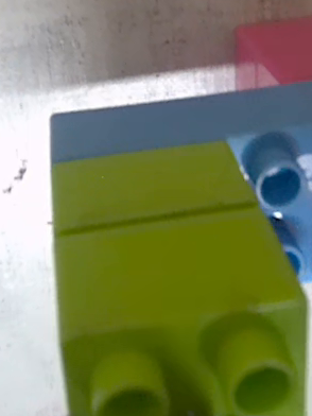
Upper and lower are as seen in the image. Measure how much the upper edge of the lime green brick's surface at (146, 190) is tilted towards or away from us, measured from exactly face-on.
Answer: away by 59°
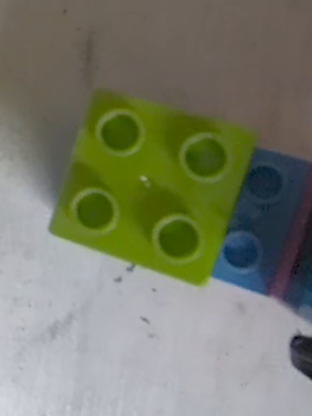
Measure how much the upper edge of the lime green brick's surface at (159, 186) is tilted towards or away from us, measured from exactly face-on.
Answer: towards by 2°
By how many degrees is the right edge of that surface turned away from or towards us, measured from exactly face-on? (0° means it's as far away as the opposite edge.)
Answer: away by 5°
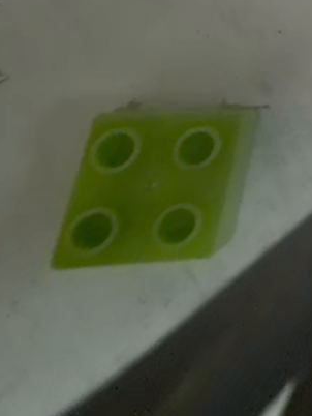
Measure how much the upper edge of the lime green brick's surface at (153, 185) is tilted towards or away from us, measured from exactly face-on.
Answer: towards by 5°
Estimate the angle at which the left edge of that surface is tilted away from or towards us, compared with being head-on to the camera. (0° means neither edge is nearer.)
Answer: away by 15°
